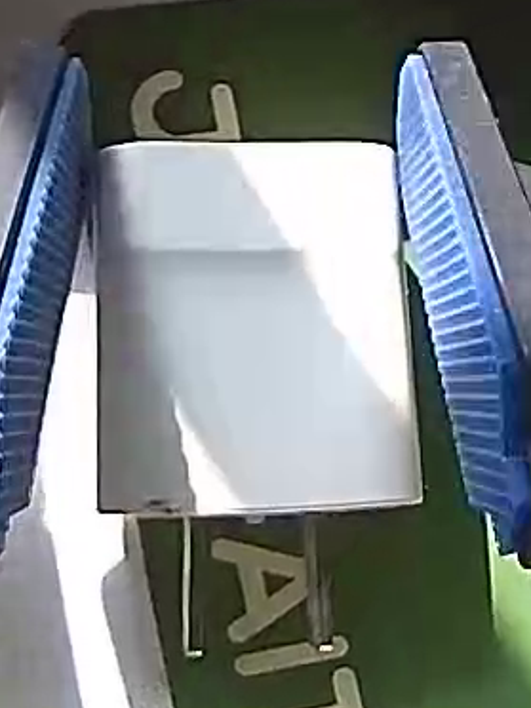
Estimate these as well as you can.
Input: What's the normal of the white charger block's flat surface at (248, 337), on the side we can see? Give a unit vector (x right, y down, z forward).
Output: x=0.09, y=-0.10, z=-0.99
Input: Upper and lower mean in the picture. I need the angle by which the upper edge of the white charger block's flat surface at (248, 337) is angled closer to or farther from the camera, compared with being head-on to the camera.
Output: farther by 7 deg
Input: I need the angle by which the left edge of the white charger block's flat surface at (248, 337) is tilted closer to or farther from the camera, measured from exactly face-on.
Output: closer by 5 deg
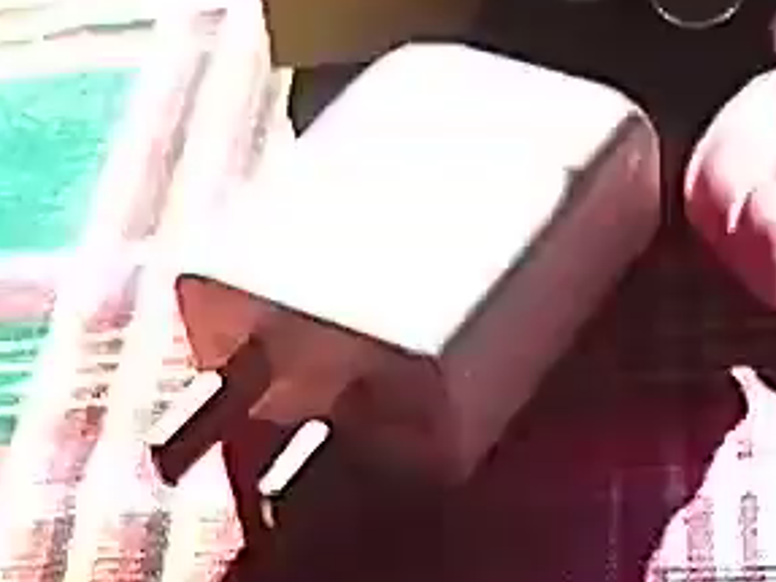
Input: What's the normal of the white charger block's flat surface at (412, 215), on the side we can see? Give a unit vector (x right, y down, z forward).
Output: x=-0.15, y=-0.71, z=-0.69
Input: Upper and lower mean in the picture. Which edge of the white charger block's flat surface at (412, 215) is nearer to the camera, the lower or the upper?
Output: lower
